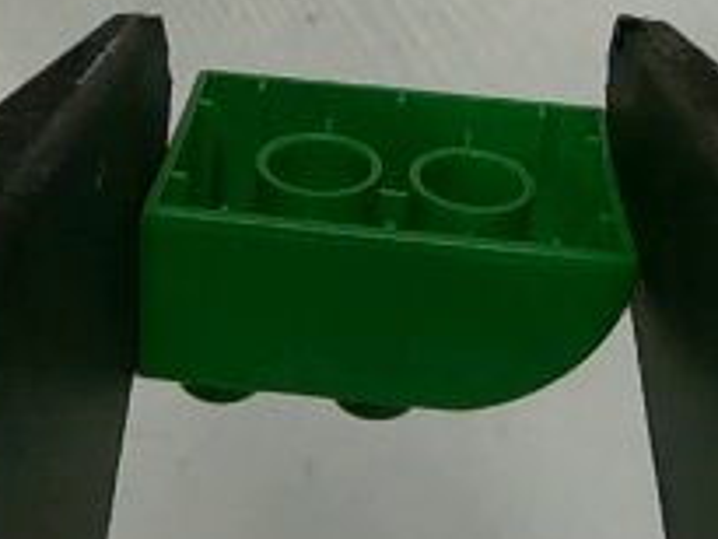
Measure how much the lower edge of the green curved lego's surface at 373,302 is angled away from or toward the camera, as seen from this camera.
41 degrees away.
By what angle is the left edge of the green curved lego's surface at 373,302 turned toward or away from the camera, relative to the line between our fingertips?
2 degrees away.
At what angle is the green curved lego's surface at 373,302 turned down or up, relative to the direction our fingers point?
27 degrees up.
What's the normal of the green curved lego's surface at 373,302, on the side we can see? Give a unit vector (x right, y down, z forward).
x=-0.07, y=0.63, z=-0.77
